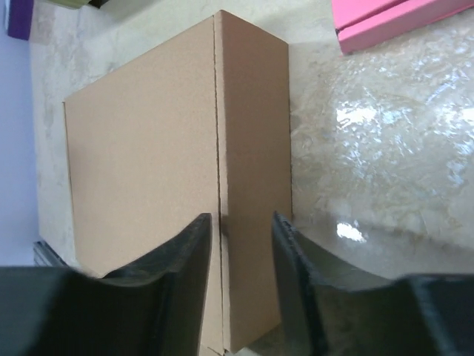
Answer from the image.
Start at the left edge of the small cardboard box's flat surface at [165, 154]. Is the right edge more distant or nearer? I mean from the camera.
Nearer
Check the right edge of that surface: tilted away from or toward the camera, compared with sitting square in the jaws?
Toward
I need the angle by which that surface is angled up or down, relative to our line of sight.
3 degrees down
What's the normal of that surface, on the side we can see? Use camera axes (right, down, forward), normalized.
x=-0.69, y=0.07, z=-0.72
